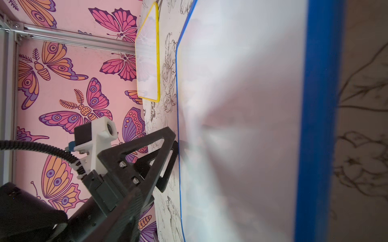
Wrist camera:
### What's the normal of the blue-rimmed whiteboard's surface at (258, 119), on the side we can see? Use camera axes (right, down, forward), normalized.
(-0.85, 0.09, -0.51)

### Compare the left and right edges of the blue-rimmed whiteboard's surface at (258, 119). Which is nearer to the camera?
Right

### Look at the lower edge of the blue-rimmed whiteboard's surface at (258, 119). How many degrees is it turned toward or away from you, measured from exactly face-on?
6° away

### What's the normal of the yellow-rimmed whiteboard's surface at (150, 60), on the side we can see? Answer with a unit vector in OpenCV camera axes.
(-0.85, 0.08, -0.52)

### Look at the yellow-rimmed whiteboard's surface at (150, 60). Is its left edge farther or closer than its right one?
Farther

